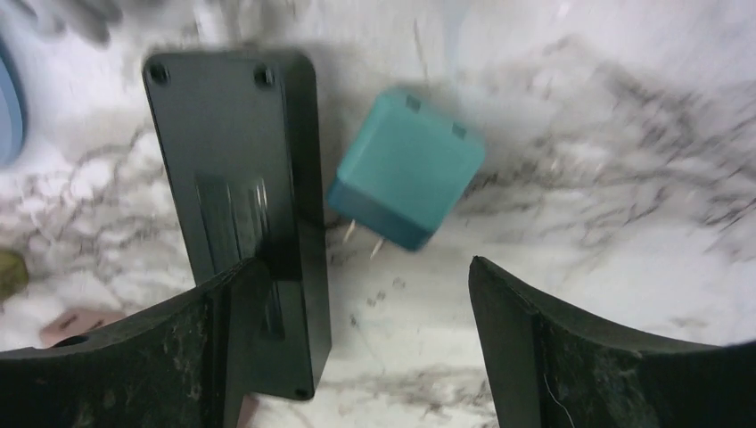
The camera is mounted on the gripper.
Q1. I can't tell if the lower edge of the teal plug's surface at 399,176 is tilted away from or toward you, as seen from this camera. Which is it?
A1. away

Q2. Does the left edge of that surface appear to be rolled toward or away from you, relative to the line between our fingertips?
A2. away

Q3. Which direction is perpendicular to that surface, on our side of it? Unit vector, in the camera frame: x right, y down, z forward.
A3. x=-0.15, y=0.39, z=-0.91

